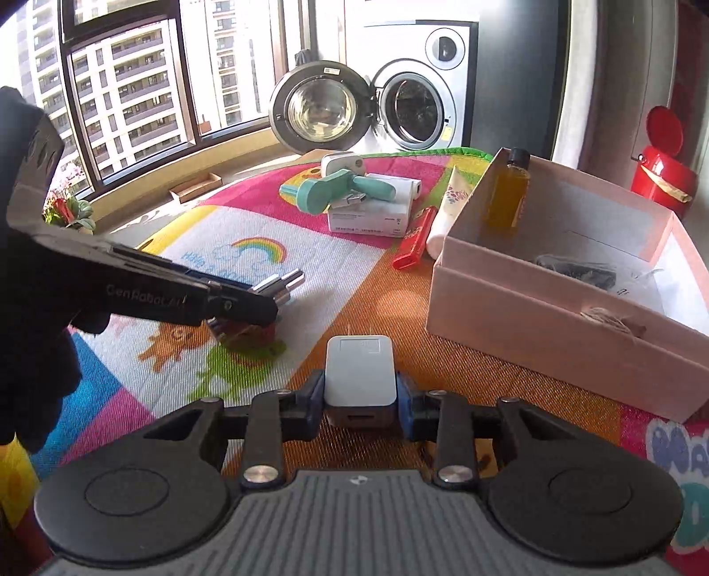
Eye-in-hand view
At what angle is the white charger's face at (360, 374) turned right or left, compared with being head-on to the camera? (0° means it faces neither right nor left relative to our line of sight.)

1 degree left

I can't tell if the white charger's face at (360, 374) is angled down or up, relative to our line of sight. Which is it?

up

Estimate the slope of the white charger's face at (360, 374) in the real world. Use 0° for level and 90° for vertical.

1 degree

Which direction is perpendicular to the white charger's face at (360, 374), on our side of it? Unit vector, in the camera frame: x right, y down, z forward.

(-0.02, -0.74, -0.67)

